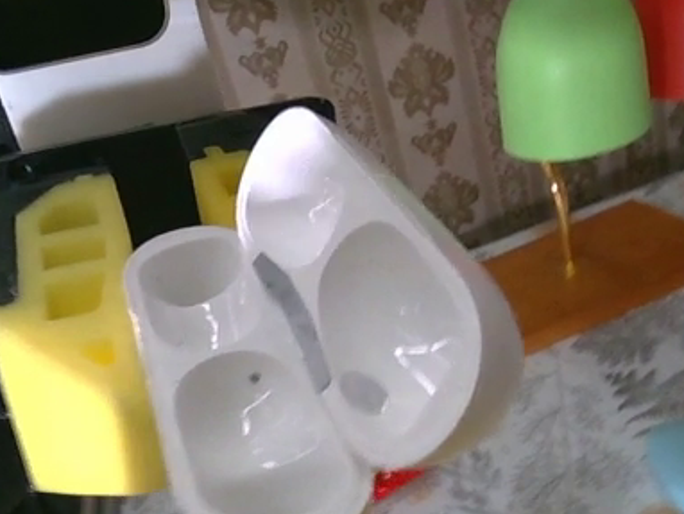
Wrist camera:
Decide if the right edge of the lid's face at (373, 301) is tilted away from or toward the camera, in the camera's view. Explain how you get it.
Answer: Normal (right, down, forward): (-0.70, -0.26, -0.67)
Result: Toward.
